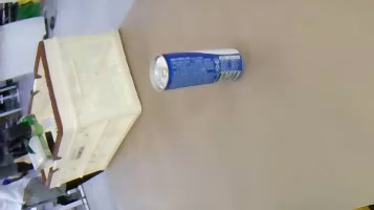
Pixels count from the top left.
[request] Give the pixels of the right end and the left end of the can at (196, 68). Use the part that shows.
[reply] (242, 64) and (150, 74)
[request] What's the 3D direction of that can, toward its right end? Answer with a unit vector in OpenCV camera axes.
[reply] [0.88, -0.13, 0.46]
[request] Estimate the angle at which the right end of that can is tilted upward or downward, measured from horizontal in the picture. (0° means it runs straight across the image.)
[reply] Upward by 6°
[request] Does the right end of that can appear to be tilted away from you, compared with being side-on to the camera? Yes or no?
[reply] Yes
